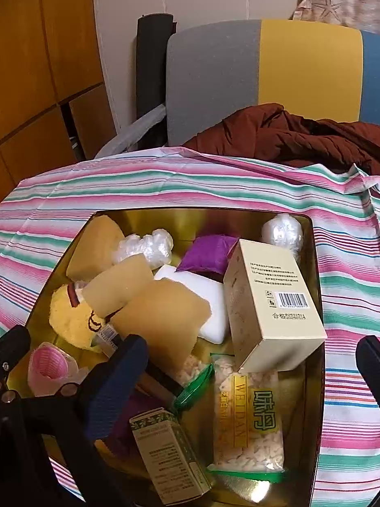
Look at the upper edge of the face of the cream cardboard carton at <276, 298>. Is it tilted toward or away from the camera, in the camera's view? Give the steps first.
Normal (right, down, forward): x=0.17, y=-0.74, z=-0.65
Result: Away
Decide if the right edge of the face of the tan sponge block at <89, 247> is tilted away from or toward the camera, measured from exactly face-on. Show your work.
Normal (right, down, forward): x=-0.35, y=-0.53, z=-0.77
Result: Toward
